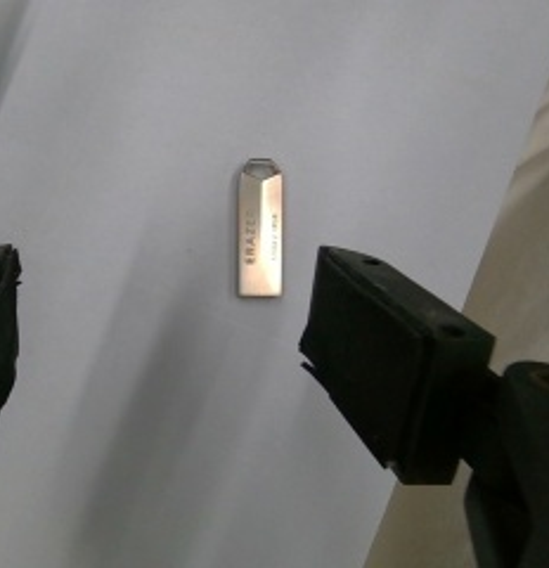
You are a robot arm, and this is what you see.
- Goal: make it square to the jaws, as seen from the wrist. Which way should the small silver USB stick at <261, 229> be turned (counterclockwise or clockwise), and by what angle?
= turn it counterclockwise by 4°
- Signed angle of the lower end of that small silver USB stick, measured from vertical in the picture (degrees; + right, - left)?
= -3
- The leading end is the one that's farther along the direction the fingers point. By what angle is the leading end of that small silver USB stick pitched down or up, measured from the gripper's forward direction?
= up by 72°
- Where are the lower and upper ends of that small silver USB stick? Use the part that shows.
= <256, 297> and <265, 159>
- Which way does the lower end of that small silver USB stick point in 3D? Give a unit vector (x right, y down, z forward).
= x=-0.06, y=1.00, z=-0.02
